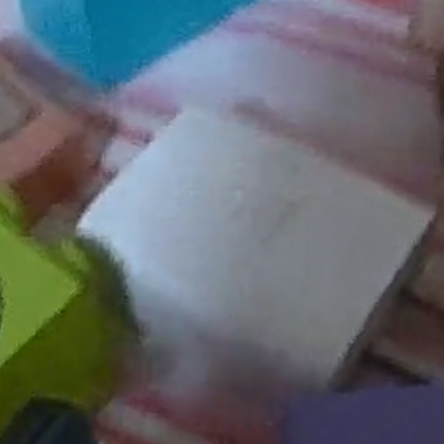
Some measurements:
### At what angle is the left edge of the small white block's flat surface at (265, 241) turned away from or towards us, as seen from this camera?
Away from us by 2 deg.

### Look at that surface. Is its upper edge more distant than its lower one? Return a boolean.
True

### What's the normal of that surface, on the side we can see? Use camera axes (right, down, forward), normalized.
x=-0.07, y=-0.55, z=-0.83

